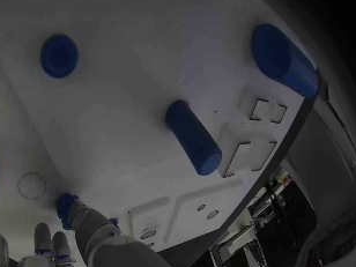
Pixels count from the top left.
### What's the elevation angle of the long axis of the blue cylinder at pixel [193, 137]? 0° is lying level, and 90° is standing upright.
84°.

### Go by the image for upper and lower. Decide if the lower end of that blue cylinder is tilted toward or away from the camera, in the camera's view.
Toward.

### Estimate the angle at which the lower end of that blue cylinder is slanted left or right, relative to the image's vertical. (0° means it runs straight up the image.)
35° right.

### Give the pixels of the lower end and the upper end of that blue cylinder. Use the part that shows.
[214, 170] and [169, 107]

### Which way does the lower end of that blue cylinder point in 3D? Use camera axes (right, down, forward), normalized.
[0.53, 0.62, -0.57]

